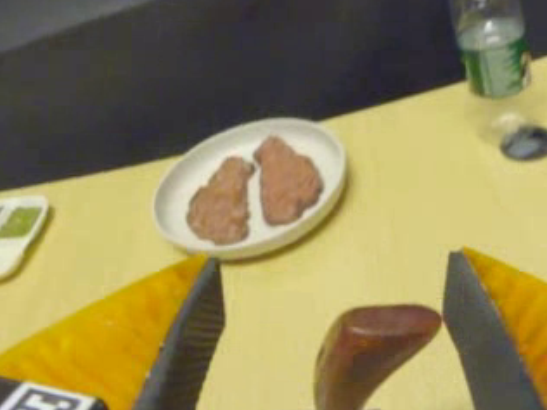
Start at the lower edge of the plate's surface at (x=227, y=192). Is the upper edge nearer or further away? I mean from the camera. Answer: Further away.
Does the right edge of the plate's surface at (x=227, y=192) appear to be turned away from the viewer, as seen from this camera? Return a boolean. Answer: False
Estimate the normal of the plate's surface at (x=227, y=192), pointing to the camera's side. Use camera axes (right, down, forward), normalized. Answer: [-0.35, -0.66, -0.66]
